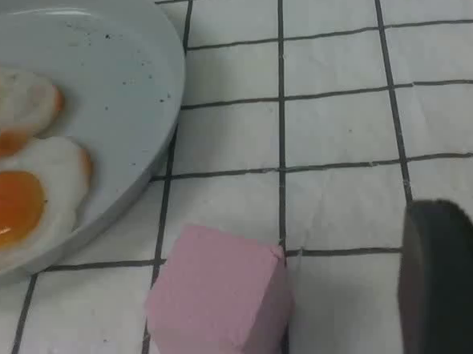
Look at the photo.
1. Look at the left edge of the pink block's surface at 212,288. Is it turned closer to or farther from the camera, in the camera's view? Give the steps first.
Normal (right, down, forward): (-0.21, -0.58, -0.78)
Result: farther
